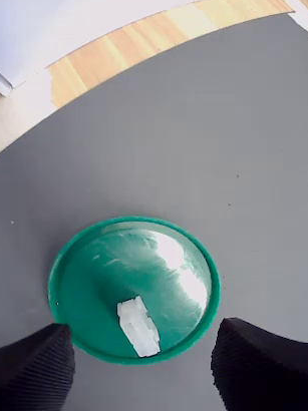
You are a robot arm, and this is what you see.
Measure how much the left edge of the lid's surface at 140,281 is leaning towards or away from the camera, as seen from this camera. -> 3 degrees towards the camera
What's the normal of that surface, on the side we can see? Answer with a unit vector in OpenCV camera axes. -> [0.09, 0.01, -1.00]
